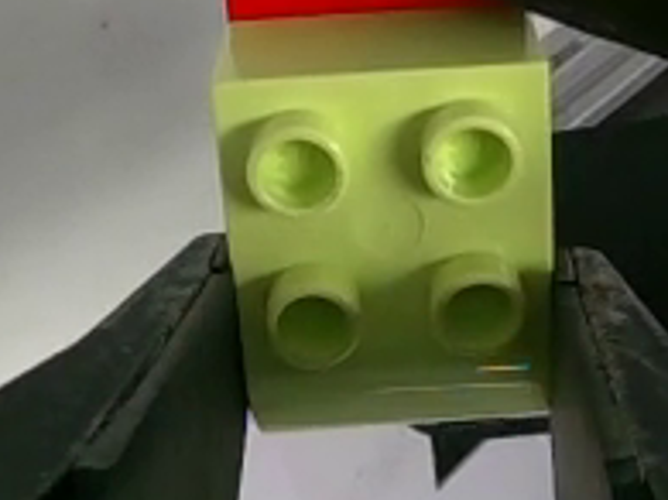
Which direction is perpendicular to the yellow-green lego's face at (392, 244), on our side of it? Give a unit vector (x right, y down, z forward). [-0.03, 0.46, -0.89]
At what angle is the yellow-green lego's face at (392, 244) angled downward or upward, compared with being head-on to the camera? 27 deg down.
